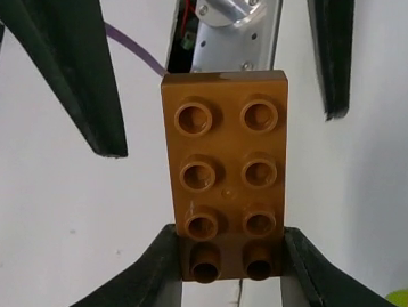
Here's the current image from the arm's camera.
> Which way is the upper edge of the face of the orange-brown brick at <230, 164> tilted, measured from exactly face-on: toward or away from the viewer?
Toward the viewer
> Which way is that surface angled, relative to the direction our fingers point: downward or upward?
Upward
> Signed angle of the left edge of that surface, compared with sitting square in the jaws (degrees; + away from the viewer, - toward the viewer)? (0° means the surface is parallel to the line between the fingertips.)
-4
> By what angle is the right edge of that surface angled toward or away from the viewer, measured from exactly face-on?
Away from the viewer by 3 degrees
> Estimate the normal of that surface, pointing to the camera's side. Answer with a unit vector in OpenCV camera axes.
x=0.00, y=0.42, z=-0.91
